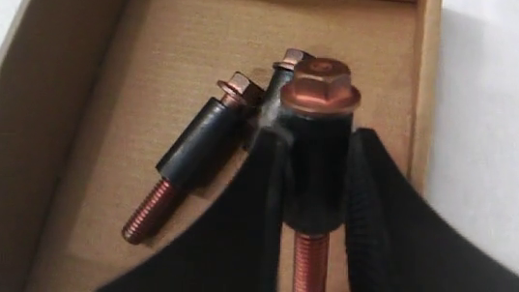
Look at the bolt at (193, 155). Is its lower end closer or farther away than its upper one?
farther away

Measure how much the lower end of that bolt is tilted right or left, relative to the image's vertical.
left by 36°

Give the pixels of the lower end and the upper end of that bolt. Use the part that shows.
(129, 242) and (248, 78)

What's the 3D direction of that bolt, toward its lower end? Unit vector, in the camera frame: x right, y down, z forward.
[-0.57, 0.81, 0.08]

